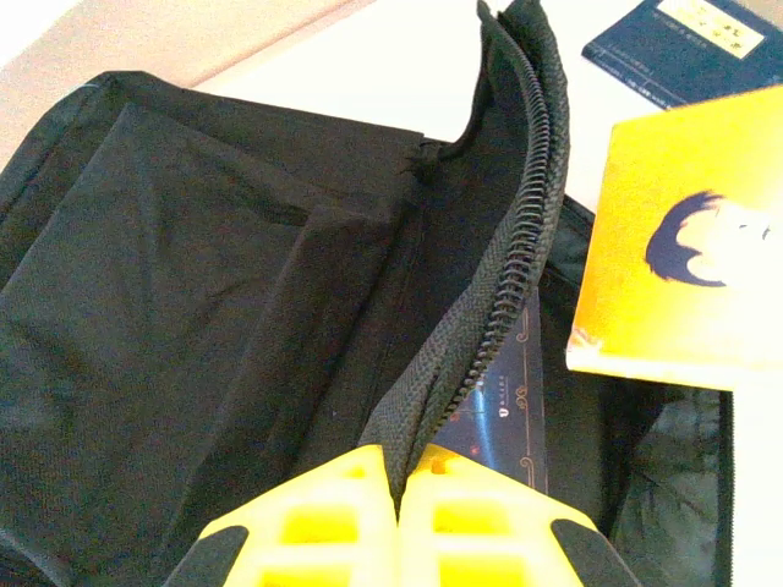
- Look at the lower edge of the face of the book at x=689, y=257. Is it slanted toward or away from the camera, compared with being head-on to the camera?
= Toward.
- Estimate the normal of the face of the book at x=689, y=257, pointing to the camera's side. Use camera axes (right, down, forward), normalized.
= [-0.54, -0.44, -0.72]
